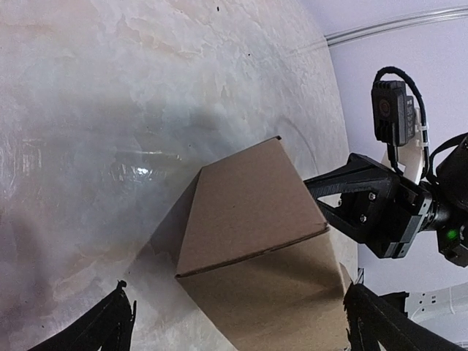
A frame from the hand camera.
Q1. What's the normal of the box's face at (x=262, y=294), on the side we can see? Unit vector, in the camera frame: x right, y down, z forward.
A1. x=0.00, y=0.35, z=-0.94

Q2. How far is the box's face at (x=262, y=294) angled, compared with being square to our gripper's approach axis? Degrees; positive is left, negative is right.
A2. 0

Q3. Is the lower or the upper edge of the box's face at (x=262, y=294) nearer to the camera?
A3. upper

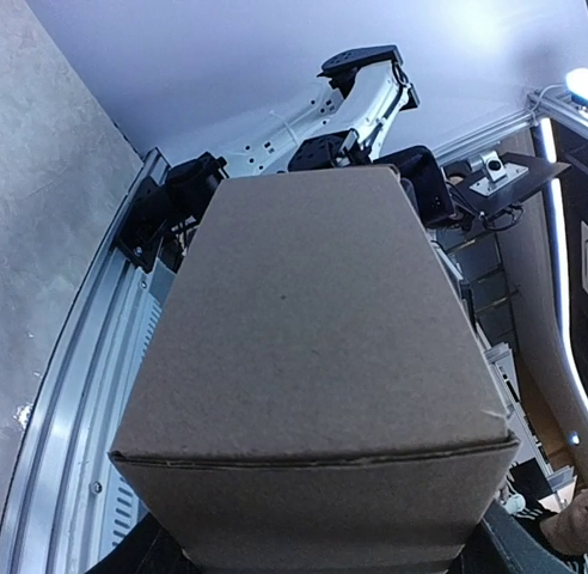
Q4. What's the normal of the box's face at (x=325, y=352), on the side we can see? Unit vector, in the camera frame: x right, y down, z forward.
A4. x=-0.09, y=-0.79, z=-0.60

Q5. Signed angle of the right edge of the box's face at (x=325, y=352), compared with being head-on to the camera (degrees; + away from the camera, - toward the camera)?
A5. -4

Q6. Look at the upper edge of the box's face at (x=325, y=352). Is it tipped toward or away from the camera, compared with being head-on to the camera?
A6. away

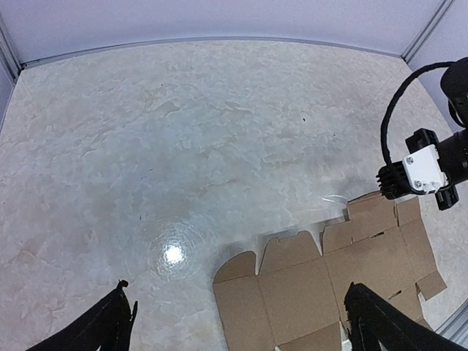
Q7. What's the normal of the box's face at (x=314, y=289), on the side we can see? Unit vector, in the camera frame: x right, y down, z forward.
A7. x=0.16, y=-0.45, z=-0.88

